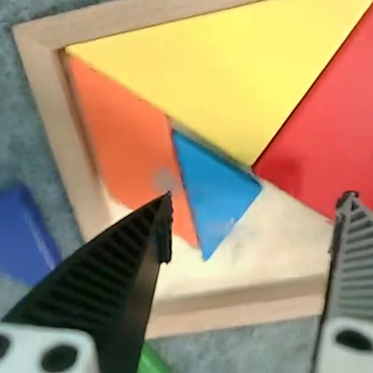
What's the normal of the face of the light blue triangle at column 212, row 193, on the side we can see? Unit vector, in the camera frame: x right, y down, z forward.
x=-0.07, y=0.43, z=-0.90

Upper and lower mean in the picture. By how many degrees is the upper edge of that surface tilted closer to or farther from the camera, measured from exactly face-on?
Closer to the camera by 26 degrees

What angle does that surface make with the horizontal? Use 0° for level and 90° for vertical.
2 degrees

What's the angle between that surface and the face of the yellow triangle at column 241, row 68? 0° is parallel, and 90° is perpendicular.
3 degrees

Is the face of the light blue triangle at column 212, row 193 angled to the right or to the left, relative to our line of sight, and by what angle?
To the left by 1 degree

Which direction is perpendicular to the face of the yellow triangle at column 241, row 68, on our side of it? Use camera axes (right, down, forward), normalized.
x=-0.05, y=0.39, z=-0.92

